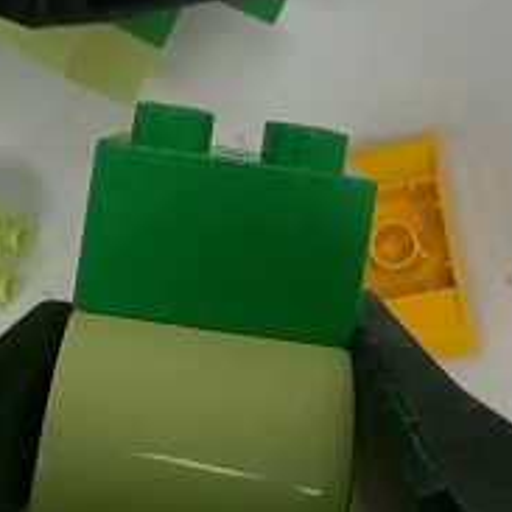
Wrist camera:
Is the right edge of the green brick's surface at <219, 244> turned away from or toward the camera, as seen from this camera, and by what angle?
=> 2° toward
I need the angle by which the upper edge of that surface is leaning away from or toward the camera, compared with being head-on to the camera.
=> 5° away
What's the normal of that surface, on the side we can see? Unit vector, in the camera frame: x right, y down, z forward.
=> (0.00, -0.08, -1.00)
